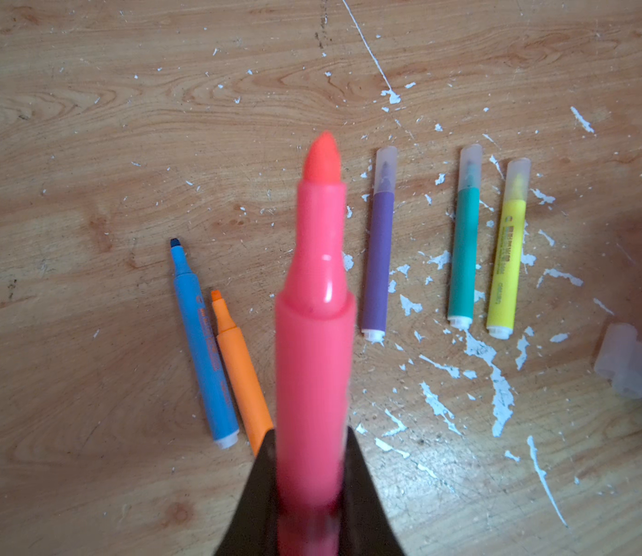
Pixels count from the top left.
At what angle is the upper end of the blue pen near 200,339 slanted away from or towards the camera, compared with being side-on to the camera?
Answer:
7° away.
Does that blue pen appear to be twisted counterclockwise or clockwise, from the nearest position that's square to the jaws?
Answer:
Counterclockwise.
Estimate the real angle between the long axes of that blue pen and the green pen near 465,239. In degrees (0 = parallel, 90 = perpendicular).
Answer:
31°.
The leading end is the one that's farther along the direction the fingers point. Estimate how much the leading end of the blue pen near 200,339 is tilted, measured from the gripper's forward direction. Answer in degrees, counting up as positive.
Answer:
50
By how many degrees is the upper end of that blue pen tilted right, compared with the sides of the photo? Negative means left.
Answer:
-14
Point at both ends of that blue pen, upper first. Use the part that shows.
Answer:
174,238 and 228,447
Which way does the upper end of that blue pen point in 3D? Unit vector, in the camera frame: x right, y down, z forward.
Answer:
[-0.35, -0.92, 0.16]
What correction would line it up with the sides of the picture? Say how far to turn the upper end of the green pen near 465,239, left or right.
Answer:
Turn it 4° left.
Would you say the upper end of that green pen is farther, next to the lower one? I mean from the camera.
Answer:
Yes.
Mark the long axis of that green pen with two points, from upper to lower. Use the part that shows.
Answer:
471,144 and 459,329
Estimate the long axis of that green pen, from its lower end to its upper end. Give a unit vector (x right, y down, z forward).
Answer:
[0.19, -0.95, 0.25]
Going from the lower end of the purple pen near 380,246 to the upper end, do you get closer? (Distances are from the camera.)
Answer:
No.
